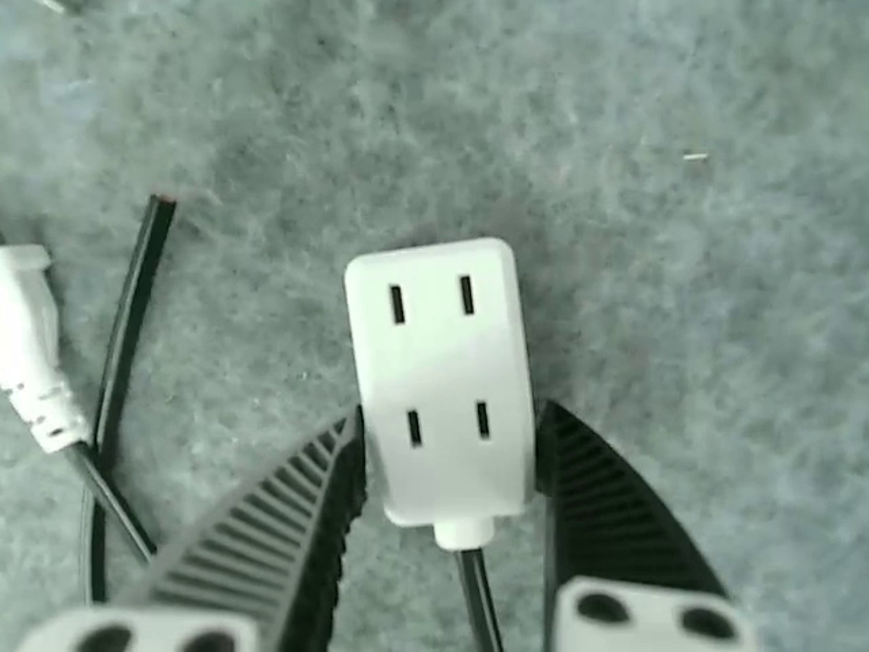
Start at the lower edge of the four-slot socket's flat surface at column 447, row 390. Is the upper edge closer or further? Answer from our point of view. closer
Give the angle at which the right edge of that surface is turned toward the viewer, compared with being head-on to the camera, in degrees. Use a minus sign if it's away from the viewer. -2
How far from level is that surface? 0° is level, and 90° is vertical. 2°
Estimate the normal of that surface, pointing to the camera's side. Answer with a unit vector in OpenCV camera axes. x=0.02, y=0.21, z=-0.98
